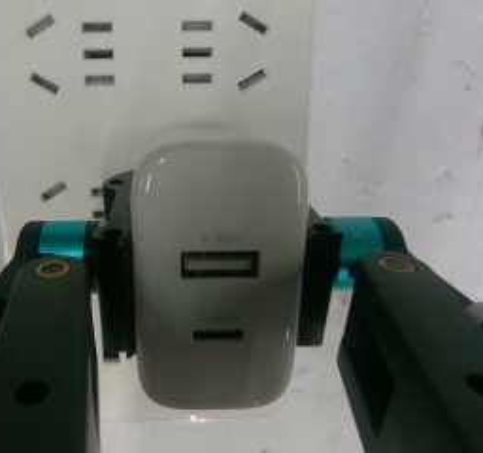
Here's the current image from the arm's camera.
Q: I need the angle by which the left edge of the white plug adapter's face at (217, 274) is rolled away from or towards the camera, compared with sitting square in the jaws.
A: 1° away
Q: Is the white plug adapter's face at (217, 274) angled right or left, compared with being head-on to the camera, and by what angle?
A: 6° right
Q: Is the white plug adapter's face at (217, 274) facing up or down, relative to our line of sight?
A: down
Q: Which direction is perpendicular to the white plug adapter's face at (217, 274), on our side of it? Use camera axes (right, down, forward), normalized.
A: (0.16, 0.27, -0.95)
